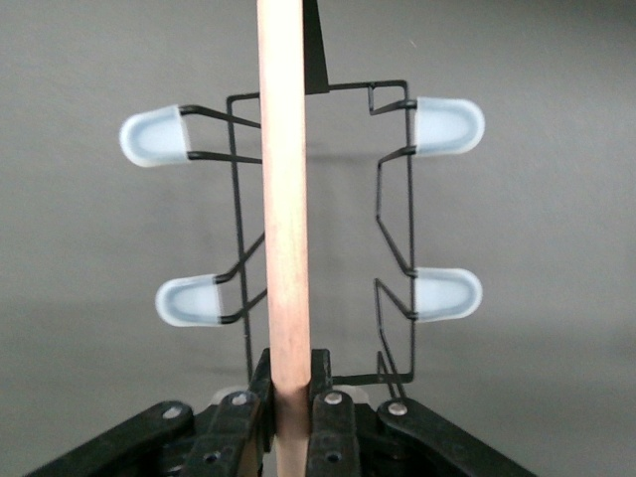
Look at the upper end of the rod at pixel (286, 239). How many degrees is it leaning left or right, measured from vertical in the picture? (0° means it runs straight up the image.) 2° left
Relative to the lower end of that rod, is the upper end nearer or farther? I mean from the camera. nearer
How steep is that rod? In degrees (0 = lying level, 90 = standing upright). 7°
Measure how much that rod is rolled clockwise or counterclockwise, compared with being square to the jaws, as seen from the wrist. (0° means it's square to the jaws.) 0°
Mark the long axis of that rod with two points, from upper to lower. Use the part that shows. (277, 0) and (295, 476)
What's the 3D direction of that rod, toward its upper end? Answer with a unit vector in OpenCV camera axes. (-0.02, -0.98, -0.17)
